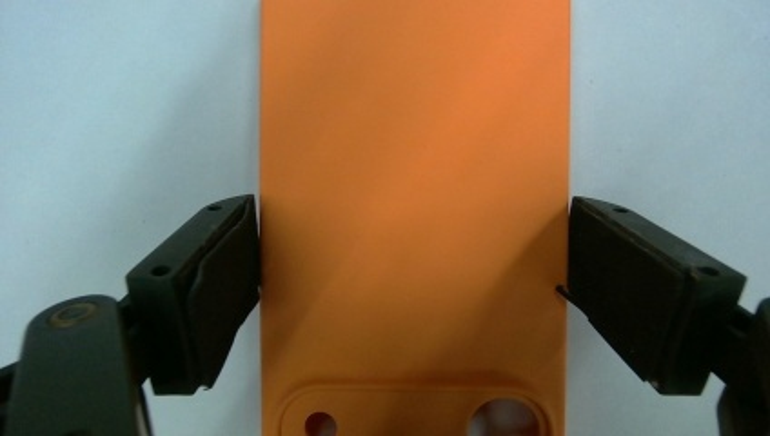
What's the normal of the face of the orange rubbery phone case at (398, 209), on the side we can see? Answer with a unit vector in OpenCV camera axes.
[-0.02, 0.02, -1.00]
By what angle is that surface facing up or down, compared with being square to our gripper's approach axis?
Up by 16 degrees.
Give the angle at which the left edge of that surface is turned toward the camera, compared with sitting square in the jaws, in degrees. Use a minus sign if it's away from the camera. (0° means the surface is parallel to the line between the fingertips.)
-1
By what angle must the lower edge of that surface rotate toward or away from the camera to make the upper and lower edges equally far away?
0 degrees.
